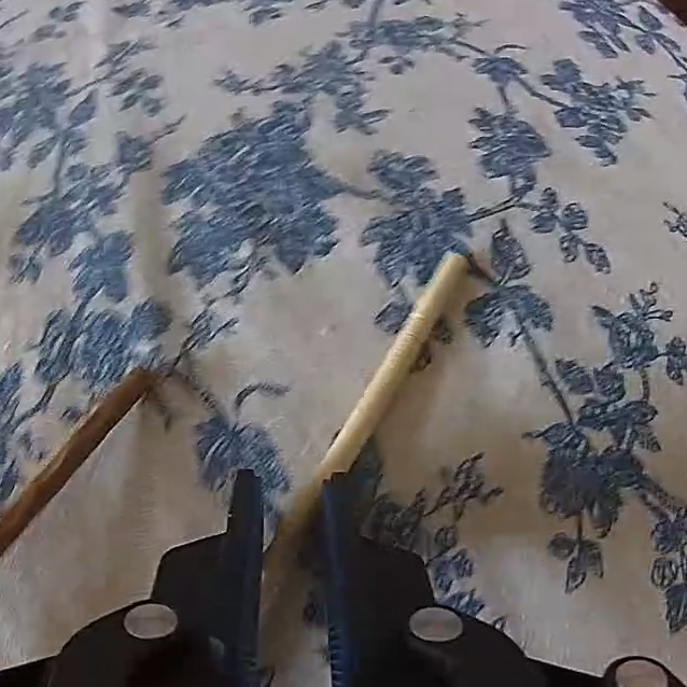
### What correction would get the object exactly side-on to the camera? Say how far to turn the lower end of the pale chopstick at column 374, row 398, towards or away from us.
Turn it 27° away from us.

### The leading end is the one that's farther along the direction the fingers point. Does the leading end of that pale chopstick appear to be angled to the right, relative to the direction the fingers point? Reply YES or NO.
YES

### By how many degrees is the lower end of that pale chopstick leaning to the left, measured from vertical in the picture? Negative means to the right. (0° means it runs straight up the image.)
33

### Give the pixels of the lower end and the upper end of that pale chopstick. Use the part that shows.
column 281, row 540 and column 463, row 255

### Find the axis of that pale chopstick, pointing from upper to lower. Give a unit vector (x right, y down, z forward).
[-0.51, 0.73, -0.46]

